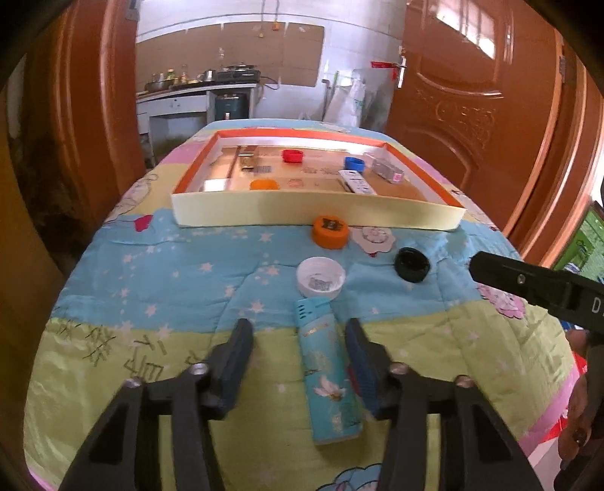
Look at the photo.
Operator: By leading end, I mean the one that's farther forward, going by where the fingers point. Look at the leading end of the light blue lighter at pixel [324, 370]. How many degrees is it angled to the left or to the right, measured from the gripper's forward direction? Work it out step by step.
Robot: Ends: upper [312, 296]; lower [336, 442]
Axis, lower to upper (right, down, forward): (-0.11, -0.65, 0.76)
Fingers: (-0.02, -0.19, 0.98)
Result: To the left by 7°.
